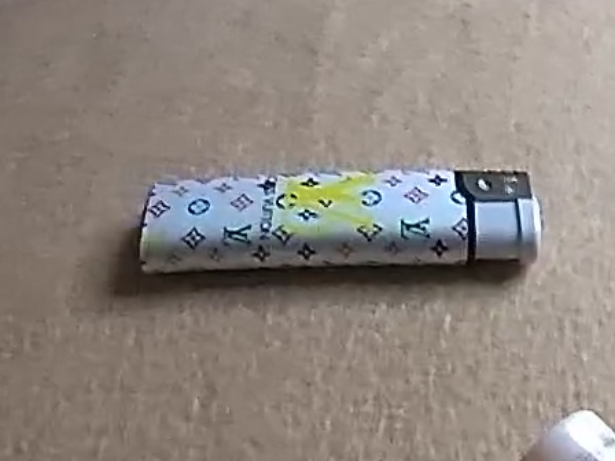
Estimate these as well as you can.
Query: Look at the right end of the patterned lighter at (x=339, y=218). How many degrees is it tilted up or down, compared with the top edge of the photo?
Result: 2° up
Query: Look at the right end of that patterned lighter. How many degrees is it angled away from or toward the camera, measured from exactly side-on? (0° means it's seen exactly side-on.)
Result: 5° toward
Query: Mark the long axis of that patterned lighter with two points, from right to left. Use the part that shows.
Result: (x=540, y=216) and (x=139, y=231)
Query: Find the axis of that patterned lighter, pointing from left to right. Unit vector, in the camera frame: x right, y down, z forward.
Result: [0.99, -0.03, -0.12]
